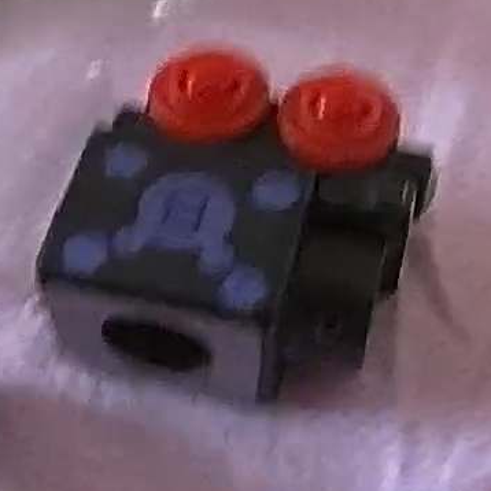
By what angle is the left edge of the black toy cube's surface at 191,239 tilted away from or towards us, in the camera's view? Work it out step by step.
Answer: Normal (right, down, forward): x=-0.09, y=-0.45, z=-0.89
Result: 8° away
